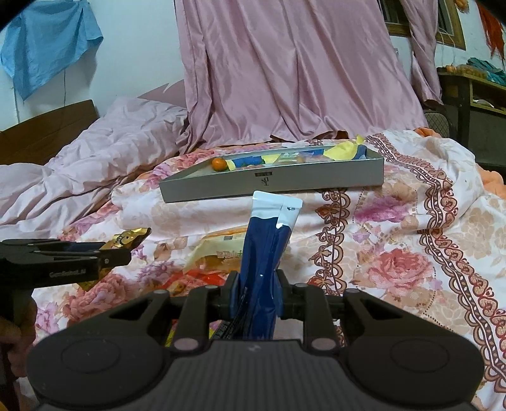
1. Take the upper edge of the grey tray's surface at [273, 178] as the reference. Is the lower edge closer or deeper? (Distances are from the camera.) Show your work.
Normal (right, down, forward): x=-0.22, y=0.49, z=-0.84
Result: Deeper.
